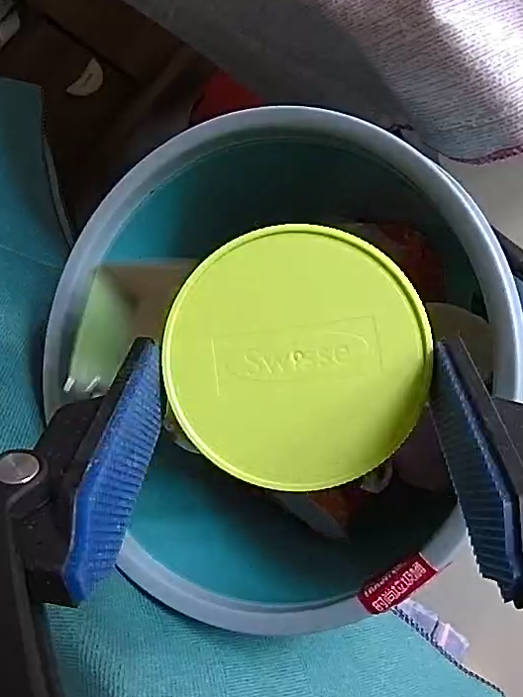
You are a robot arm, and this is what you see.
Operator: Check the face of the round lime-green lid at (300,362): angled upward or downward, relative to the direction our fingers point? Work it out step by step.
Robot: Normal (right, down, forward): x=-0.09, y=0.00, z=-1.00
Fingers: x=0.05, y=-0.48, z=0.87
Result: Upward
